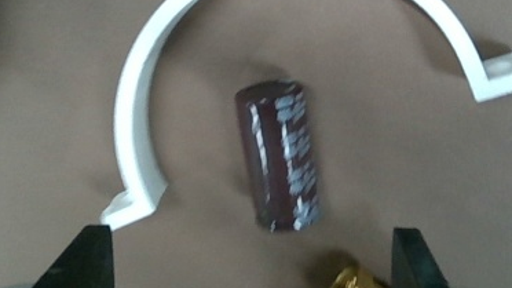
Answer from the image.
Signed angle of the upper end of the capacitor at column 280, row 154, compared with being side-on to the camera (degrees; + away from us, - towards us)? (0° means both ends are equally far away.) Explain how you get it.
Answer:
Ends: upper column 266, row 81; lower column 294, row 231
Axis, lower to upper (right, down, forward): (-0.18, -0.93, -0.33)
Result: -21
